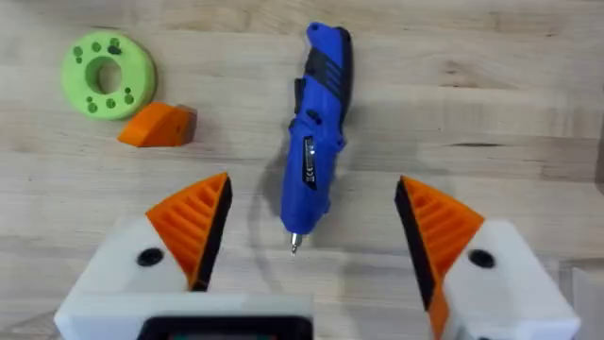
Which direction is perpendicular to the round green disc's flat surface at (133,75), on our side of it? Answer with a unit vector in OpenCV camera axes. (-0.03, 0.08, -1.00)
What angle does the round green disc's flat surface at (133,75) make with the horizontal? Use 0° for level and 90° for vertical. 1 degree
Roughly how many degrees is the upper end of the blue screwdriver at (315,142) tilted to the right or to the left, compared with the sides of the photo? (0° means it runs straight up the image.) 10 degrees to the right
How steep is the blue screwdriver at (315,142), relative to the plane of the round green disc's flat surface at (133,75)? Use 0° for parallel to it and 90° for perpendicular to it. 3 degrees
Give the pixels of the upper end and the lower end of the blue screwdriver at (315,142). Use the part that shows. (335,25) and (296,255)
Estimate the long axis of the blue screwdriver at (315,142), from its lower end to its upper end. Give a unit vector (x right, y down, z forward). (0.17, -0.99, -0.02)
